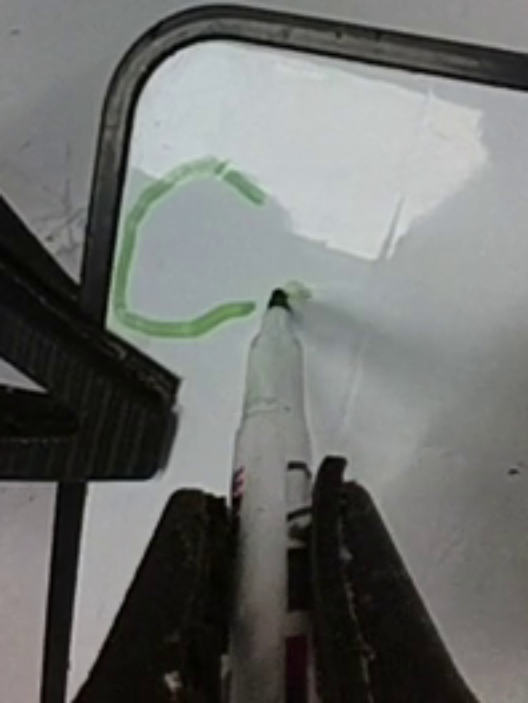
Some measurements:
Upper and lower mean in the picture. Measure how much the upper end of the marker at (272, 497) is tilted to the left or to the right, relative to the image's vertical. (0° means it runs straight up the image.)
Right by 1°
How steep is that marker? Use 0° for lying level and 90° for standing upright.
27°
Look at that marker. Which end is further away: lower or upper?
Upper
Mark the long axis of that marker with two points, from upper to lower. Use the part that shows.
(275, 291) and (269, 702)
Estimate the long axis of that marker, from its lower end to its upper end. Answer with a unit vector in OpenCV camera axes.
(0.02, -0.48, 0.88)
